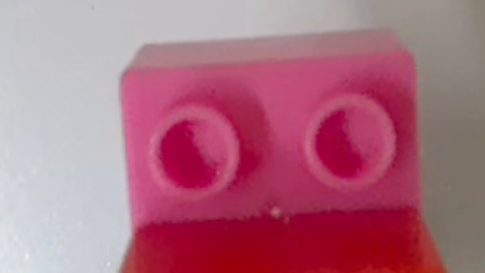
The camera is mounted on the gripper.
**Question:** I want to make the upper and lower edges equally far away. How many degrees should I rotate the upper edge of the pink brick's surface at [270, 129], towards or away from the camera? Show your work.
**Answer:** Normal (right, down, forward): x=-0.03, y=0.11, z=-0.99
Result: turn it away from the camera by 6°

